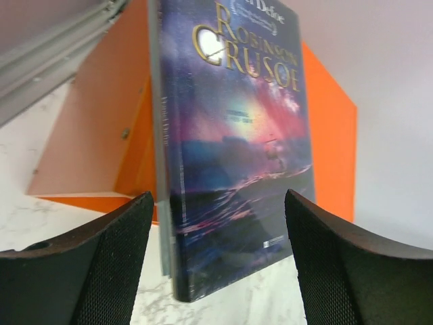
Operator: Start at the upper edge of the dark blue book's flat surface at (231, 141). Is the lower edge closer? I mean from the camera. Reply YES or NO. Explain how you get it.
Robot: Normal (right, down, forward): (0.65, -0.11, -0.75)
Result: YES
